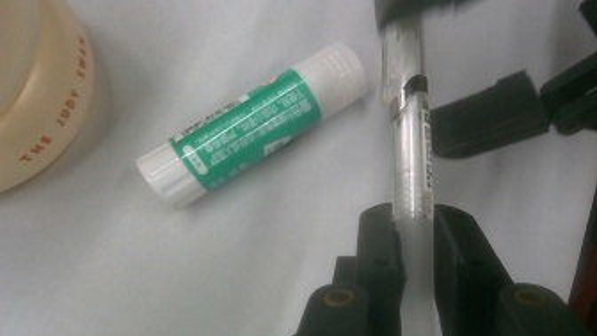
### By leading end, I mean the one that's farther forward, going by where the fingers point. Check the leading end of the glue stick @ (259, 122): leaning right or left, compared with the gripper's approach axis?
Right

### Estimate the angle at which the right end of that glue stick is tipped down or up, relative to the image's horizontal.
33° up

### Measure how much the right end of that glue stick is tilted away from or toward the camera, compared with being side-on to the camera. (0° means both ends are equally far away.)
7° away

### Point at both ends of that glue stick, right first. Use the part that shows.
(358, 59) and (154, 190)

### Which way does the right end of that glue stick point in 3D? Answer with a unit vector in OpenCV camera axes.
[0.81, -0.57, 0.13]

